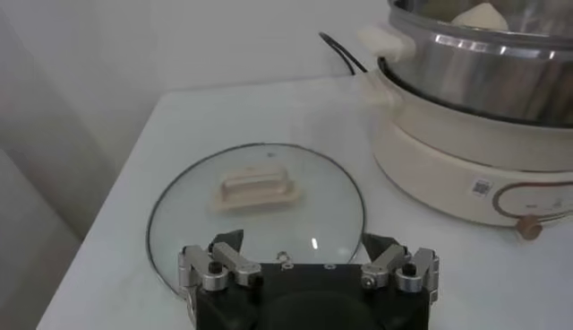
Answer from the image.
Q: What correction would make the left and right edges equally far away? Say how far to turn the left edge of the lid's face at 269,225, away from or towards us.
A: turn it 6° towards us
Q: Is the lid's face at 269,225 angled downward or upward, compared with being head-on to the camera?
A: upward
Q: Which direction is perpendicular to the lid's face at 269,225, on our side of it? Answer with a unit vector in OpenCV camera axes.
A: (-0.05, -0.78, -0.62)
